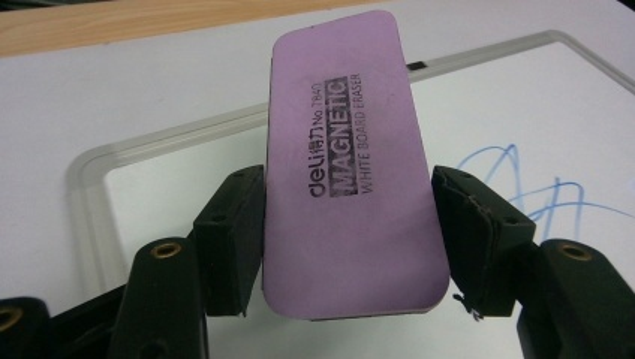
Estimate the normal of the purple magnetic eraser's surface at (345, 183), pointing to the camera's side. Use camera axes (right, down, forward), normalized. (-0.19, -0.41, -0.89)
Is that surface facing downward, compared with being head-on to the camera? no
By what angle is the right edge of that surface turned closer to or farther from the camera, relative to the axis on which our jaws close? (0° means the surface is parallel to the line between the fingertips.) closer to the camera by 11°
